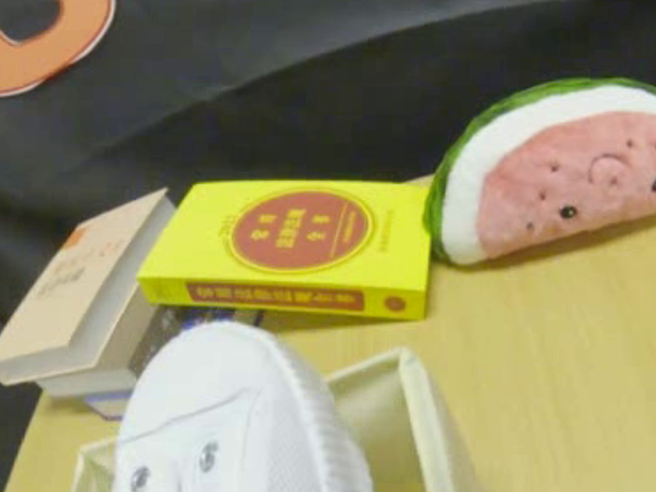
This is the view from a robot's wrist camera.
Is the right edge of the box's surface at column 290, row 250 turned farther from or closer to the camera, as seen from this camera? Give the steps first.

Normal (right, down, forward): [-0.09, -0.75, -0.66]
Result: Closer.

